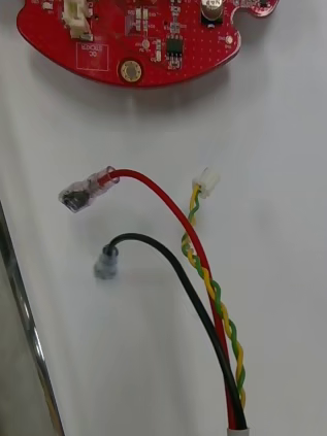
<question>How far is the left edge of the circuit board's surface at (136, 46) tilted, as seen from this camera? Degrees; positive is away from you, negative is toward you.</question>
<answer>8</answer>
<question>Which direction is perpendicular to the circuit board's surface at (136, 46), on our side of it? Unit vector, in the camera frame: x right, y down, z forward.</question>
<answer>[-0.10, -0.05, -0.99]</answer>
